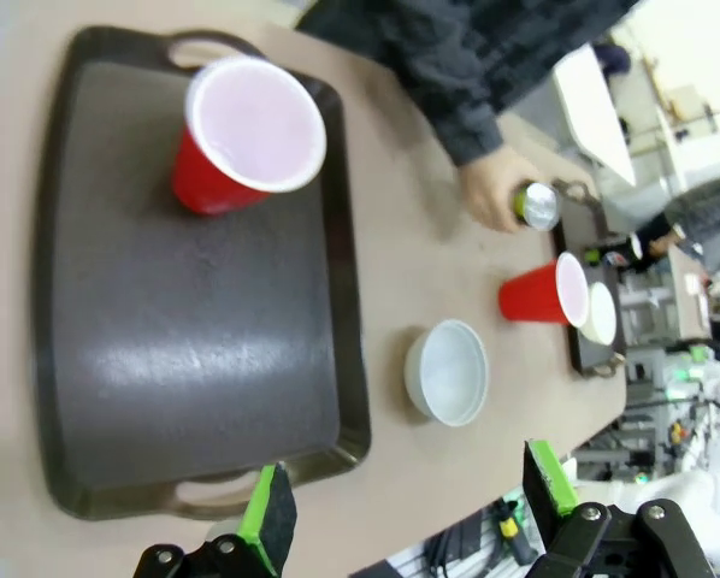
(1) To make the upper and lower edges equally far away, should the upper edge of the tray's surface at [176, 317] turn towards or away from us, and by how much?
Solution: Turn it towards us by 6 degrees.
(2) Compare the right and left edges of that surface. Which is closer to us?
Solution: The left edge.
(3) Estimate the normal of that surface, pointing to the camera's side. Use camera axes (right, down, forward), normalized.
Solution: x=0.63, y=-0.15, z=-0.76
